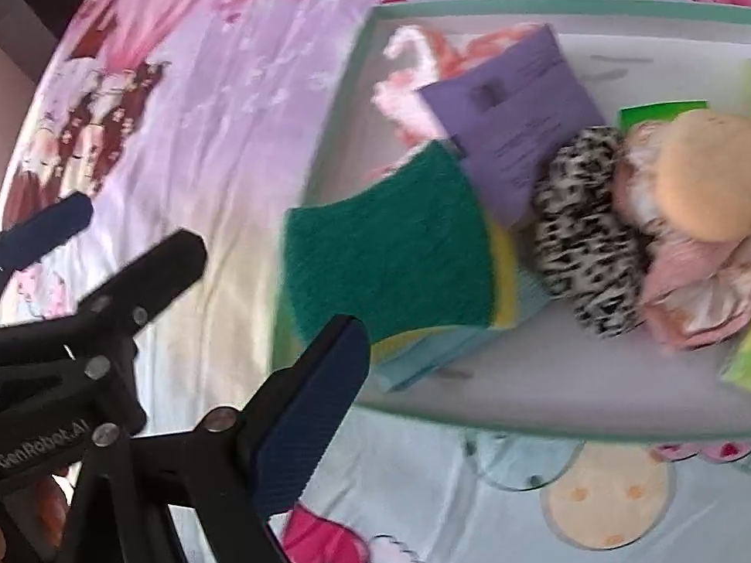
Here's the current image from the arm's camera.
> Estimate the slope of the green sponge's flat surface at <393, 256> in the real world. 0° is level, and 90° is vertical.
12°
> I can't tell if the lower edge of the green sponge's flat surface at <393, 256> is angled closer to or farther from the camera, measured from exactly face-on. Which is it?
Closer to the camera
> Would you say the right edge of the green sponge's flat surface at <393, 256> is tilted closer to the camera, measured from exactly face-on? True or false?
True
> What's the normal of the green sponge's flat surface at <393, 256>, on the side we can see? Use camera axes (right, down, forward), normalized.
(-0.55, -0.08, -0.83)
